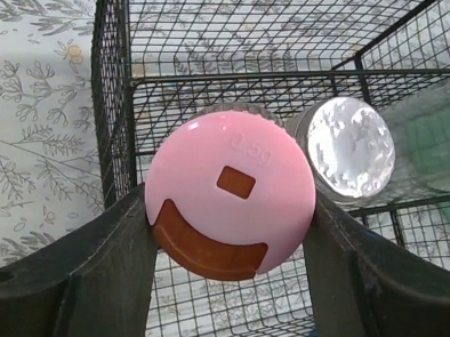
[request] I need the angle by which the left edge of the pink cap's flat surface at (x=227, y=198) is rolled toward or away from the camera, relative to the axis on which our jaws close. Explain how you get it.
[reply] Normal (right, down, forward): x=0.00, y=0.09, z=-1.00
Line between the fingertips: x=1.00, y=0.01, z=-0.03
Result: 2 degrees toward
